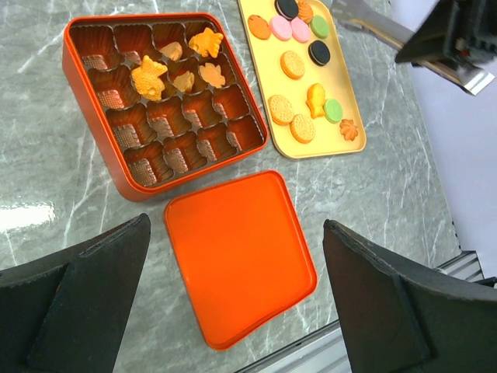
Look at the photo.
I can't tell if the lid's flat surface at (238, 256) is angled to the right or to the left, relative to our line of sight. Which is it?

To the right.

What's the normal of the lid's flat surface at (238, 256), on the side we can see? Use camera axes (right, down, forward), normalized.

x=0.52, y=-0.21, z=-0.83

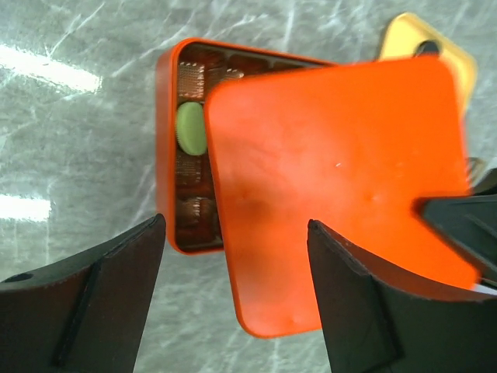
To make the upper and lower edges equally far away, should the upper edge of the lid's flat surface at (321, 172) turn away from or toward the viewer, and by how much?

Turn it 4° away from the viewer.

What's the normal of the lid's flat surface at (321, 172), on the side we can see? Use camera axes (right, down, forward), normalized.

x=0.16, y=0.10, z=-0.98

